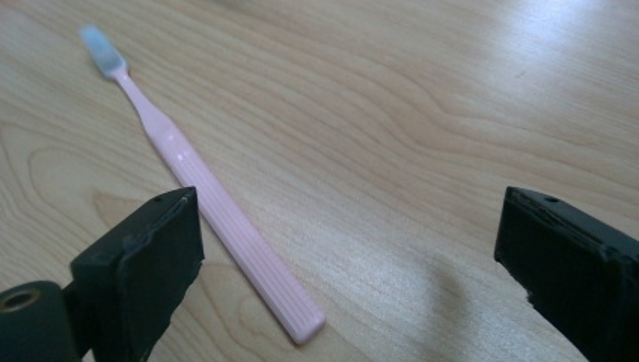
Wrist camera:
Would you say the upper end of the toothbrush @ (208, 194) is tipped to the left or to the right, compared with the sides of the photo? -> to the left
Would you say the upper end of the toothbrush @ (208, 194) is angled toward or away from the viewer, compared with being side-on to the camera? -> away from the viewer
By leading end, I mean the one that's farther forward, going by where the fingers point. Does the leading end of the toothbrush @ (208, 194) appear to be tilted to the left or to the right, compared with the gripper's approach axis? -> to the left
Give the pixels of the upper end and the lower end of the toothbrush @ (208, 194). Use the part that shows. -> (84, 26) and (314, 334)
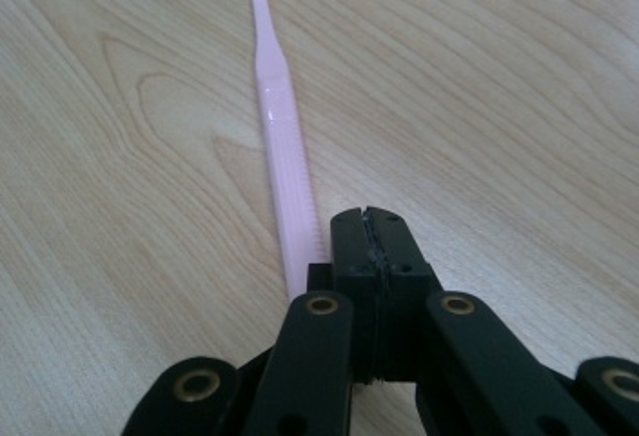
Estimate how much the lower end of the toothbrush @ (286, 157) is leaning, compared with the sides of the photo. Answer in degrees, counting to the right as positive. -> 10
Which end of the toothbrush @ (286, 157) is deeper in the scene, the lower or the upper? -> the upper end
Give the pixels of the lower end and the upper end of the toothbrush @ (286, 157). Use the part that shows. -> (309, 297) and (259, 0)
